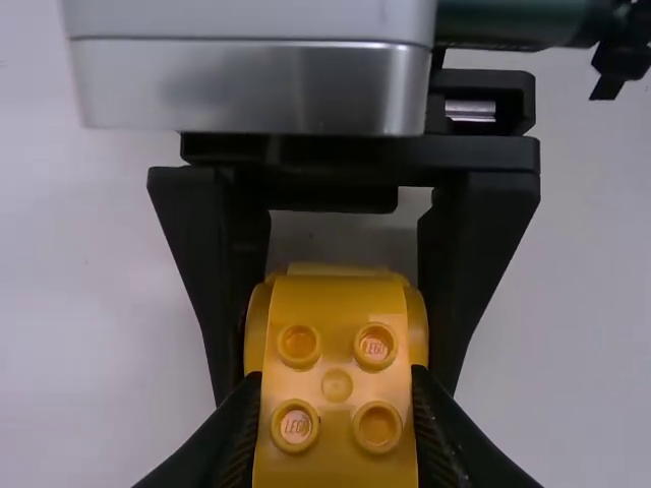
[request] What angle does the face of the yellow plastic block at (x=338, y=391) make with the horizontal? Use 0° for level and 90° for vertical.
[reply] 3°
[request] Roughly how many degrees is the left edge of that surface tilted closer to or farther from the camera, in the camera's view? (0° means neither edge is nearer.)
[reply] Closer by 2°
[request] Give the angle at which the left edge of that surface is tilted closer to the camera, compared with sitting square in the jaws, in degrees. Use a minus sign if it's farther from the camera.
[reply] 2
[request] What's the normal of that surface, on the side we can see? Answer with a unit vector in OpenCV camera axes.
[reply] [0.01, -0.47, -0.88]
